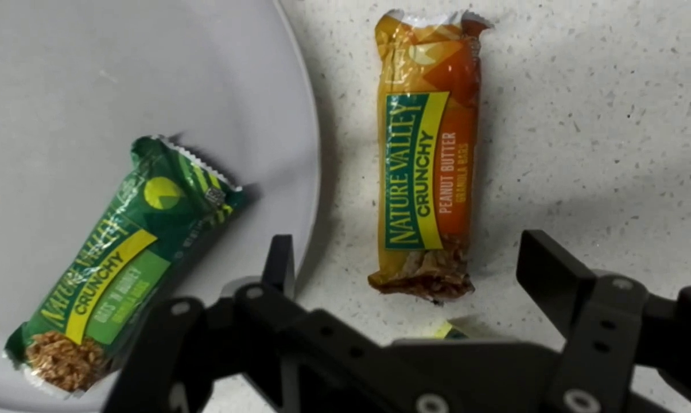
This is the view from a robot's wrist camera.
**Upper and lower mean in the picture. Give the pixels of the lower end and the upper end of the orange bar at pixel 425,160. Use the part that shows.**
418,302 and 433,7

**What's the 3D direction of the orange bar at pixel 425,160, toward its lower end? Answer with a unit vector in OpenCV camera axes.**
x=-0.01, y=0.97, z=0.25

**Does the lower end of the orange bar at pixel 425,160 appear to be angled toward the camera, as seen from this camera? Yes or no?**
no

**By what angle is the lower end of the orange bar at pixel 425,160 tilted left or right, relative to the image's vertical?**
3 degrees left

